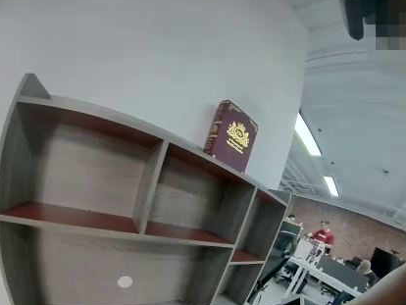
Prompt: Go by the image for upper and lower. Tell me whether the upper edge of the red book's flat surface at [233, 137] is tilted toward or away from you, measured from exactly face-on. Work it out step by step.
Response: Normal (right, down, forward): x=0.53, y=-0.11, z=-0.84
Result: away from me

